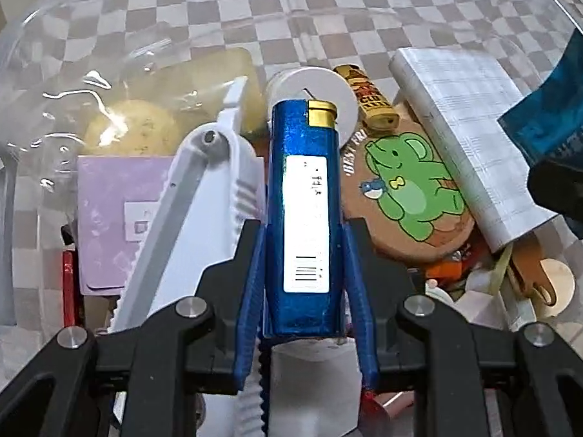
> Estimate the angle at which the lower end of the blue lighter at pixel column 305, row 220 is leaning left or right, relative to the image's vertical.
0°
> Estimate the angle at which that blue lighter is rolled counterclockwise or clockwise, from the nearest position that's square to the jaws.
0°
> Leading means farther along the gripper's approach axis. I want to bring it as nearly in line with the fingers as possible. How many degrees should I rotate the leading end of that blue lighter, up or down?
turn it down by 46°
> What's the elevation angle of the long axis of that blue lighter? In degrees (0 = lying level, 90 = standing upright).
1°
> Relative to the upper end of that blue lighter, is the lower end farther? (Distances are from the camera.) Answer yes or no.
no
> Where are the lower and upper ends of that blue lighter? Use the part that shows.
column 305, row 340 and column 304, row 100
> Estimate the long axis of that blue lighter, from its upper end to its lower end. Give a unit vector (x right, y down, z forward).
[-0.01, 0.96, -0.27]
